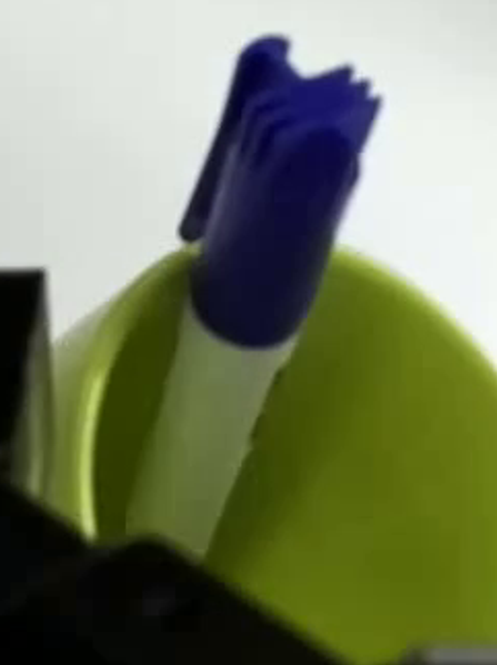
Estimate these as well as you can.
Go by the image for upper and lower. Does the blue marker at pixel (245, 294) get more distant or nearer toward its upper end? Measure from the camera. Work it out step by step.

Ends: upper (316, 49); lower (172, 546)
Axis, lower to upper (right, down, forward): x=0.19, y=-0.64, z=-0.75
Result: nearer

